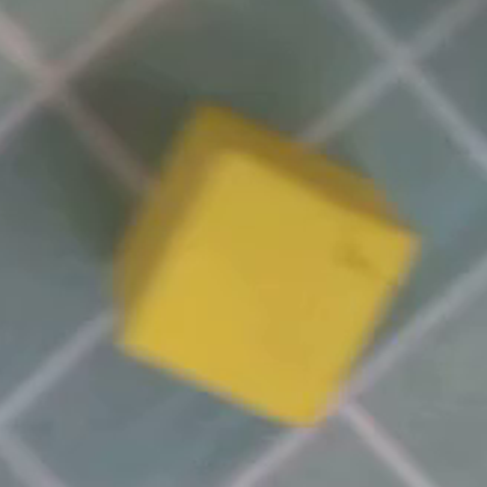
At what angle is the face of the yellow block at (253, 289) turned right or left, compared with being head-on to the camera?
9 degrees right.
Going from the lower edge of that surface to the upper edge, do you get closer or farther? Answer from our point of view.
Closer.
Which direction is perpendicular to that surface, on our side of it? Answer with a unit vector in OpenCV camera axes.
[0.14, 0.26, -0.95]
